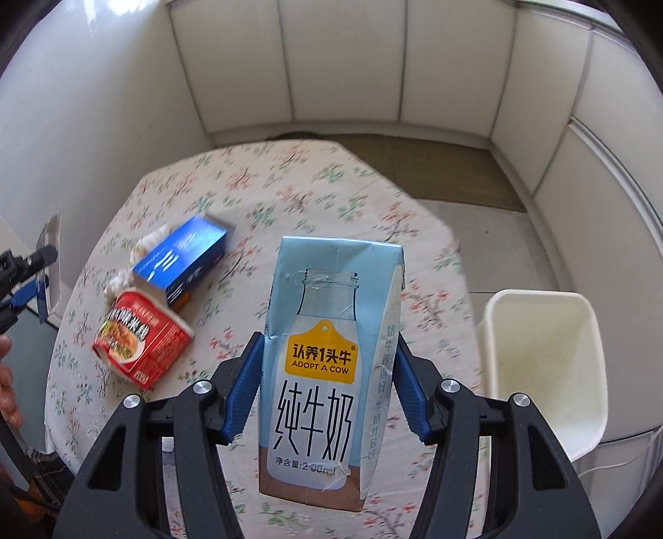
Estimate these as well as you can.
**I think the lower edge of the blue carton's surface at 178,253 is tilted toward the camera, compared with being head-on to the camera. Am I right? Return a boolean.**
True

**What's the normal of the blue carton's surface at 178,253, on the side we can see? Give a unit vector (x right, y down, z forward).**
(0.25, -0.65, -0.71)

